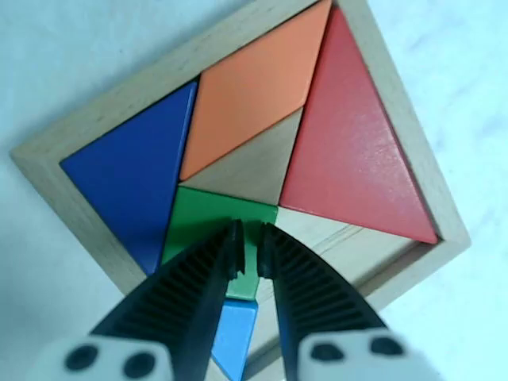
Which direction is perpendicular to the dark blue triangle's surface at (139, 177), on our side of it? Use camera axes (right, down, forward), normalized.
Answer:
[0.19, 0.19, -0.96]
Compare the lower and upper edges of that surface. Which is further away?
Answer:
The lower edge.
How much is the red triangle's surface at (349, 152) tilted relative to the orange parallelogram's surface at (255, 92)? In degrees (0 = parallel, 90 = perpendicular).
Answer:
1°.
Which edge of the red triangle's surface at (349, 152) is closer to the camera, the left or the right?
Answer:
The left edge.
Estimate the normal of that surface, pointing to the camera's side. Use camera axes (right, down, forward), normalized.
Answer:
[0.21, 0.19, -0.96]
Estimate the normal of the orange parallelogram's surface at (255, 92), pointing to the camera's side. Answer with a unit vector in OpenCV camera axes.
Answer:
[0.20, 0.17, -0.96]
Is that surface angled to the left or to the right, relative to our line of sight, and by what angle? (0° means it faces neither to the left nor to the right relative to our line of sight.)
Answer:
12° to the right.
